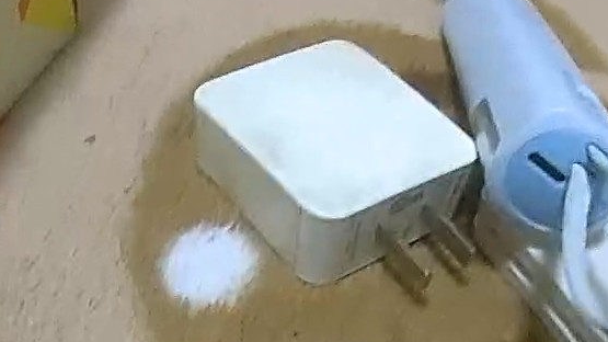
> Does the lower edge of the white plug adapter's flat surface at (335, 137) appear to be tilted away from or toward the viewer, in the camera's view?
toward
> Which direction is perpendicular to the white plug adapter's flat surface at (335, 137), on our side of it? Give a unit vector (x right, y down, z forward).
x=0.05, y=-0.70, z=-0.72
